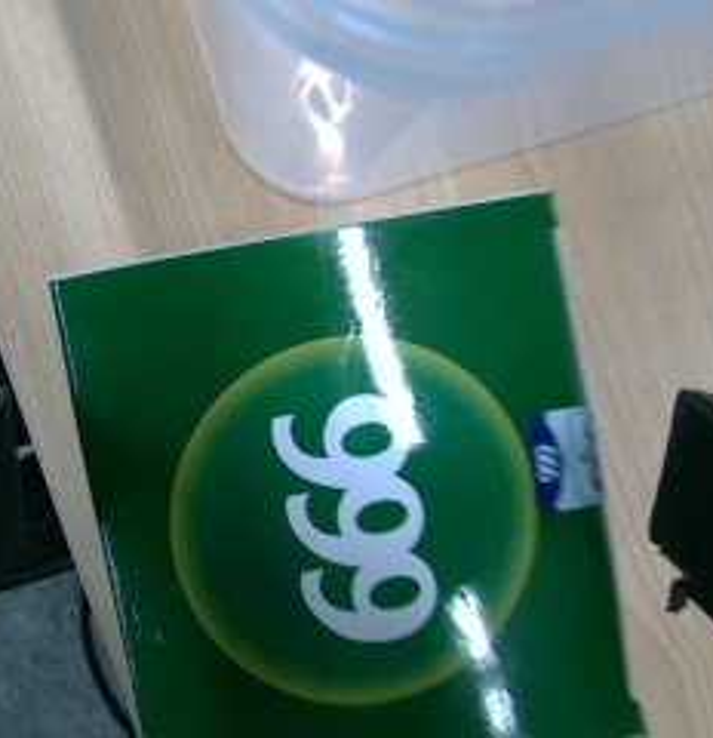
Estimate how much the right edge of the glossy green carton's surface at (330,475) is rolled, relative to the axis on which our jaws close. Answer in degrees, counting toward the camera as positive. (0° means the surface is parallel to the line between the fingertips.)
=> -2
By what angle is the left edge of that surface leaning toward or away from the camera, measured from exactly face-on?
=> toward by 7°
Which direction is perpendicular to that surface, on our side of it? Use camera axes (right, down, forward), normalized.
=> [0.15, 0.01, -0.99]
